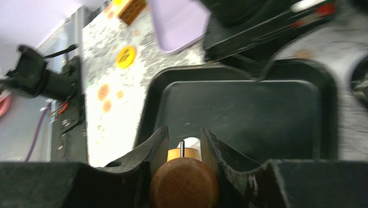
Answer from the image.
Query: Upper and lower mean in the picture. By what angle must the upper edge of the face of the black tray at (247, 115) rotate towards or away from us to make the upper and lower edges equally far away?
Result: Turn it 15° towards us
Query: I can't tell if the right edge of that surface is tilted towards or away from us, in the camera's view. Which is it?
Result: Towards us
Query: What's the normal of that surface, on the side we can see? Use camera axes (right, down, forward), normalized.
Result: x=-0.49, y=-0.30, z=-0.82
